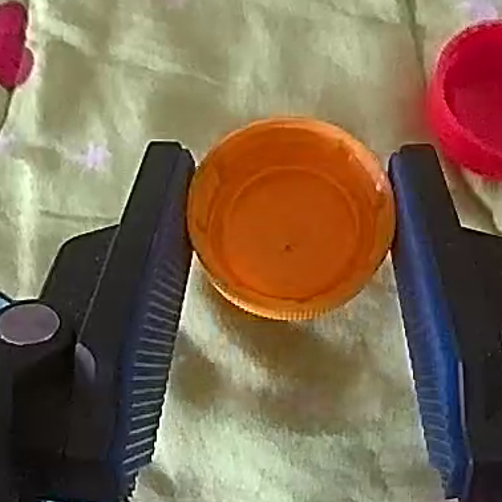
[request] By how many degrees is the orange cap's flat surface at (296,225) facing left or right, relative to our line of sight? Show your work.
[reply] Normal (right, down, forward): (0.05, 0.08, -1.00)
Result: 6° right
